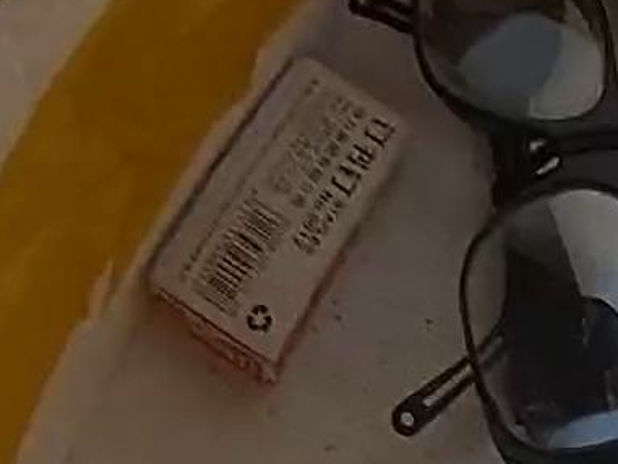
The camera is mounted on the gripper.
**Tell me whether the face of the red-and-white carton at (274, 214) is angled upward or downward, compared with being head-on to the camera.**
up

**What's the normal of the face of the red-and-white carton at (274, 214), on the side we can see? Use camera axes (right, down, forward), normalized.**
x=-0.04, y=-0.37, z=-0.93

